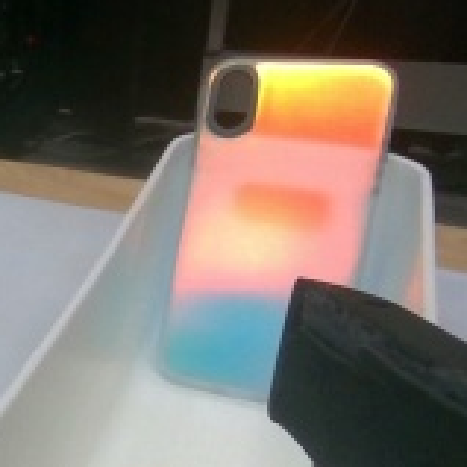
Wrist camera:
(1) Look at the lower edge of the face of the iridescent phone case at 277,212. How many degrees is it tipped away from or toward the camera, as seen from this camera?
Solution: Toward by 3 degrees.
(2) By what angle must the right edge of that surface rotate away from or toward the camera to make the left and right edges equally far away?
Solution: Turn it toward the camera by 10 degrees.
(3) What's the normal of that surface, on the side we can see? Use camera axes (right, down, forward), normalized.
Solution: [0.11, -0.02, -0.99]
